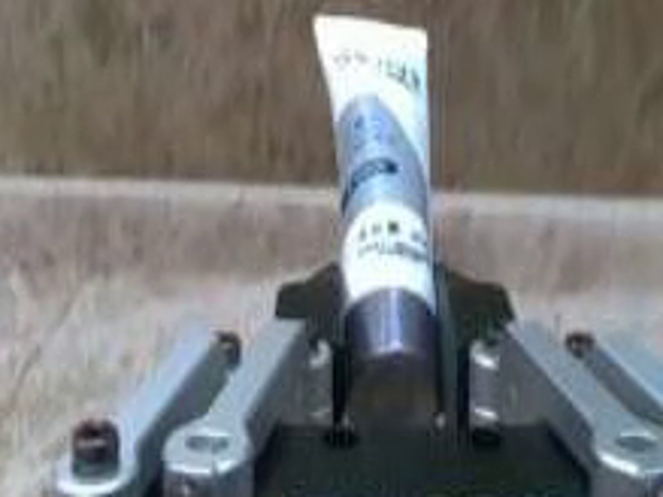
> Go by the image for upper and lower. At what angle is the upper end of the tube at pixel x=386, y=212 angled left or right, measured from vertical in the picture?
Left by 2°.
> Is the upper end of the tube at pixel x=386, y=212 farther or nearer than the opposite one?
Farther.
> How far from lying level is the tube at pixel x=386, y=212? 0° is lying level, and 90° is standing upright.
81°.
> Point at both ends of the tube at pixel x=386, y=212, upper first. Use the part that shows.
x=380, y=11 and x=392, y=422
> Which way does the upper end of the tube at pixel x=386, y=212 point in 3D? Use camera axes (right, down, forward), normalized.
[0.03, -0.59, 0.80]
